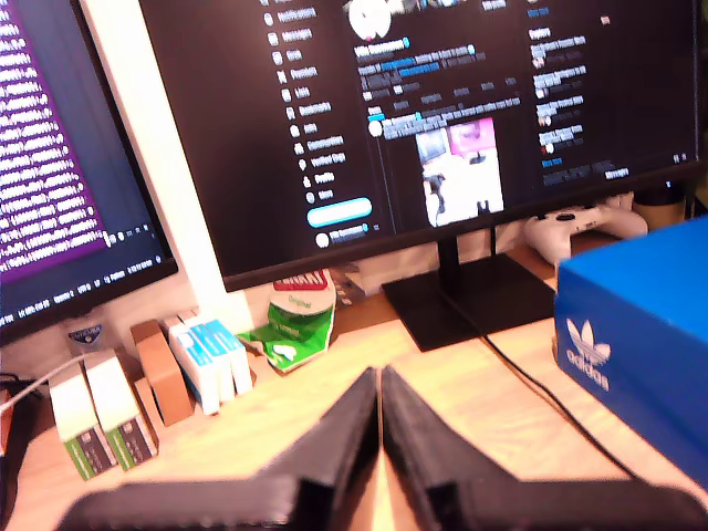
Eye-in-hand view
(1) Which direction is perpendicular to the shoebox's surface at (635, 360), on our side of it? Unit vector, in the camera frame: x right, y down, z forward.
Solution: [-0.96, 0.22, -0.17]
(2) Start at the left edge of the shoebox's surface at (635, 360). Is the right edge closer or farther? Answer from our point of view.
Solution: Closer.
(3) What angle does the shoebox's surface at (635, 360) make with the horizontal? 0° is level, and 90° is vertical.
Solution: 88 deg.
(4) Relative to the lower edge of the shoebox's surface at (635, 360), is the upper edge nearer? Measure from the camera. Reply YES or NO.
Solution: YES
